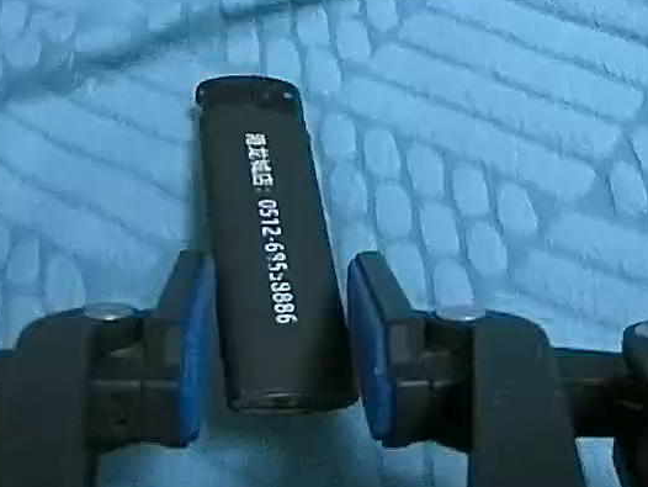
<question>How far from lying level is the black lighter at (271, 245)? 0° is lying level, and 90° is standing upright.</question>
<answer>9 degrees</answer>
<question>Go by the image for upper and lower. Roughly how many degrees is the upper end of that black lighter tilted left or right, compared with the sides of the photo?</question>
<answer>12 degrees left</answer>
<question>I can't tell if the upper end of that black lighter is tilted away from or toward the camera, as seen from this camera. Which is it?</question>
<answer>away</answer>
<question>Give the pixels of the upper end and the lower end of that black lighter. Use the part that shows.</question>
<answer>(236, 74) and (307, 415)</answer>
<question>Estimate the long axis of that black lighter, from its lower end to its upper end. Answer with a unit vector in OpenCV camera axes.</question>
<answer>(-0.21, -0.83, 0.52)</answer>
